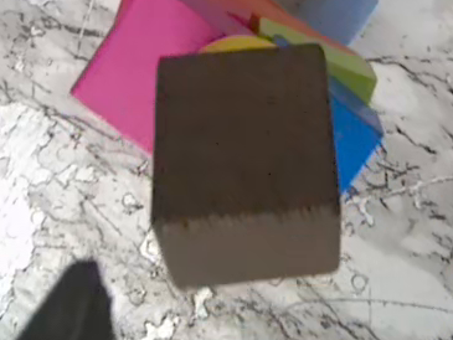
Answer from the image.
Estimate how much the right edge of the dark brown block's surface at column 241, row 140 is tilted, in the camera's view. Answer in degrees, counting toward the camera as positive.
6
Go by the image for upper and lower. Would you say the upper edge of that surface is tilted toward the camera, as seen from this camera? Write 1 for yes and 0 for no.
0
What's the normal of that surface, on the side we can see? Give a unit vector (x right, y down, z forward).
x=-0.11, y=-0.33, z=-0.94
